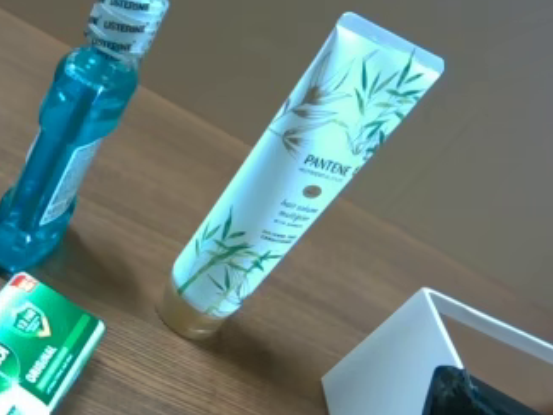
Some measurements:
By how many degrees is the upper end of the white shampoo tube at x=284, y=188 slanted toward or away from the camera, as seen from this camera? 19° toward the camera
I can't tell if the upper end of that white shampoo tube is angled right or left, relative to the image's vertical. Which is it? right
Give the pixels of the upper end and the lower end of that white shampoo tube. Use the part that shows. x=402, y=34 and x=175, y=330
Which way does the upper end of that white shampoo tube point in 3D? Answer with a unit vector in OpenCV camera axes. x=0.57, y=-0.75, z=-0.33
